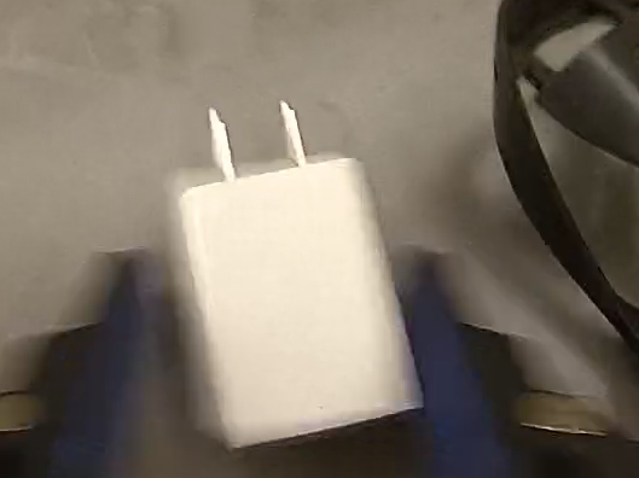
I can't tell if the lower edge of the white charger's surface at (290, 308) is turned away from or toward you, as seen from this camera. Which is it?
Toward
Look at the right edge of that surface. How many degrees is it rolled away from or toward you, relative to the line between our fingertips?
Toward by 4°
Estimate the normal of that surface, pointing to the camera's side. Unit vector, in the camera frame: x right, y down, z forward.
x=0.01, y=-0.28, z=-0.96
